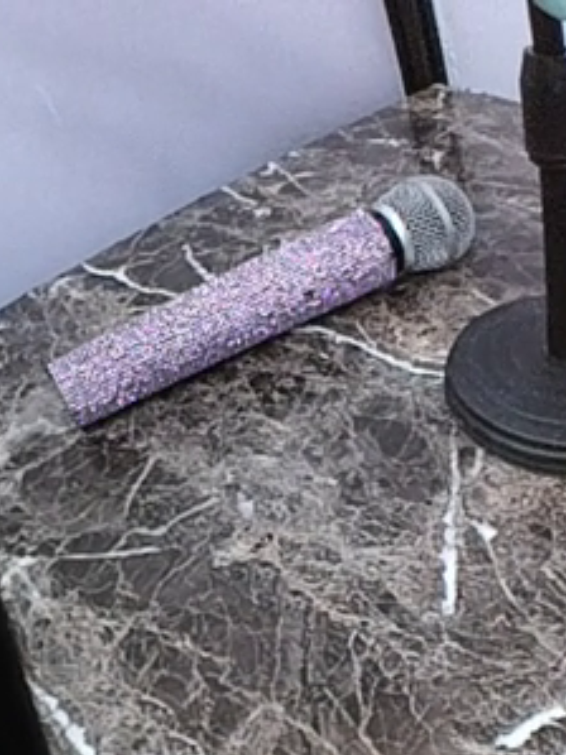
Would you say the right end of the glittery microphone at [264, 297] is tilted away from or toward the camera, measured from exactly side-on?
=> Away from the camera.
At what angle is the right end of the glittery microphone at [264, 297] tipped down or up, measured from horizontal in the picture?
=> 25 deg up.
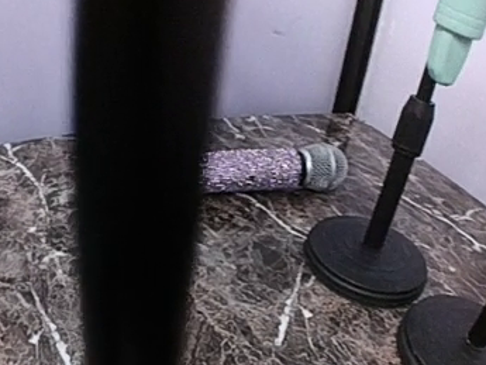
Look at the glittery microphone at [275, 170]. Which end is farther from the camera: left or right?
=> The right end.
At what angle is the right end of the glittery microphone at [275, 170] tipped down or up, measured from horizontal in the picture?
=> 2 deg up.
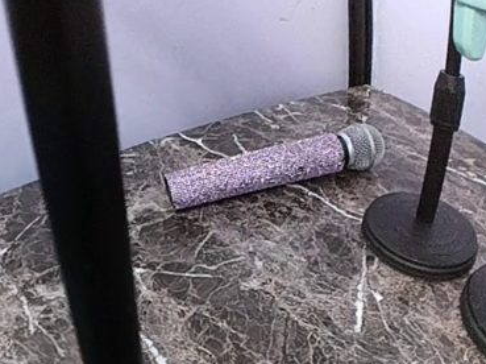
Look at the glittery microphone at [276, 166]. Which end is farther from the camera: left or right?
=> The right end.
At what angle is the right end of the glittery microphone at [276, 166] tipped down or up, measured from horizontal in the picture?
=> 14 deg up.
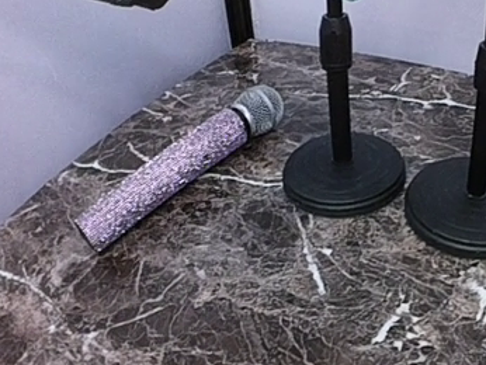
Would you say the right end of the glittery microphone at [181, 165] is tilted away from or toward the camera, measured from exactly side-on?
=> Away from the camera.
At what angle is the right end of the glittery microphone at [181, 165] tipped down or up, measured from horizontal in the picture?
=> 36 deg up.
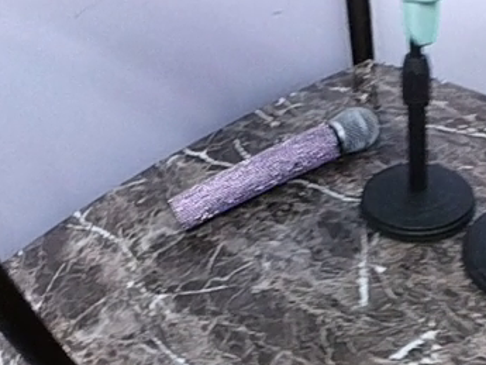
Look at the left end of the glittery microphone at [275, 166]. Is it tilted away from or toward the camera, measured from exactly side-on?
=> Toward the camera.
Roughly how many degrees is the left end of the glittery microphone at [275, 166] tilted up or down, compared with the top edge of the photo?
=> 26 deg down.
